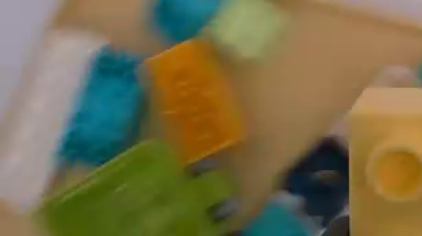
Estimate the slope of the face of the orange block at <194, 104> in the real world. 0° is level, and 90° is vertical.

1 degree

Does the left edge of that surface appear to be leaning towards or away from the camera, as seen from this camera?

away from the camera

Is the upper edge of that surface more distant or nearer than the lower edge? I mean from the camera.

more distant

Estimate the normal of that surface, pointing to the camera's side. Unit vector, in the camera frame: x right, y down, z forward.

x=-0.40, y=-0.12, z=-0.91

